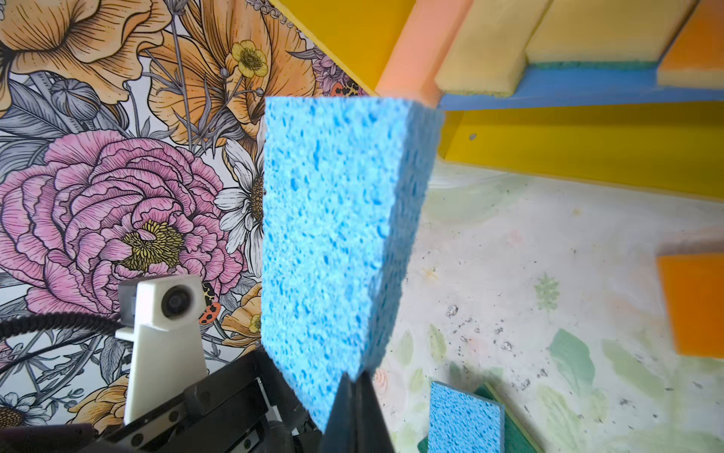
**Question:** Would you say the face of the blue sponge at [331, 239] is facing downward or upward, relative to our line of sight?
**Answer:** Down.

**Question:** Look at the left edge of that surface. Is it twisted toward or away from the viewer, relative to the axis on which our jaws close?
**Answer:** Away.

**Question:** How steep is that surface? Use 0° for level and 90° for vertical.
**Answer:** 23°.

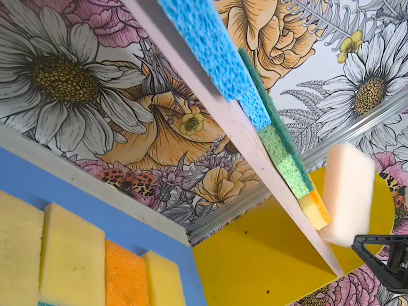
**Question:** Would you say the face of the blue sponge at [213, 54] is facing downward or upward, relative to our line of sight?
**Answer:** Down.

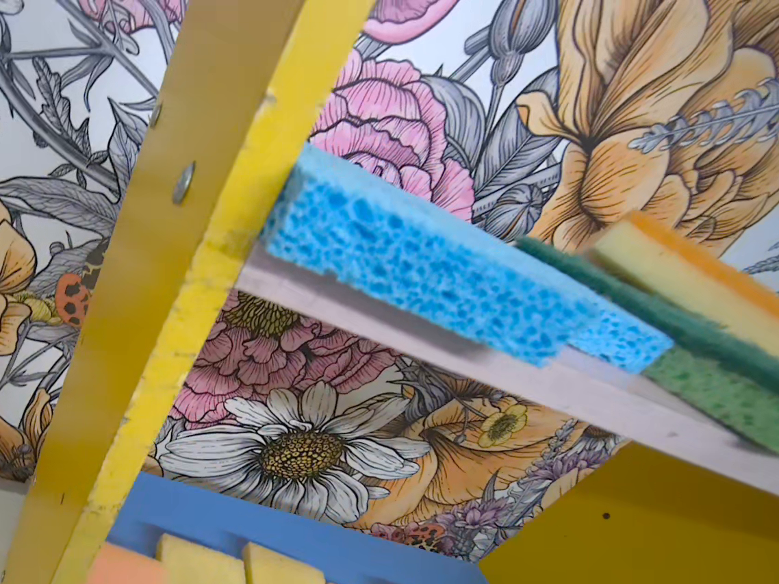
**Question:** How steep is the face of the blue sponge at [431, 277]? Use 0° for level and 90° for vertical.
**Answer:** 88°.

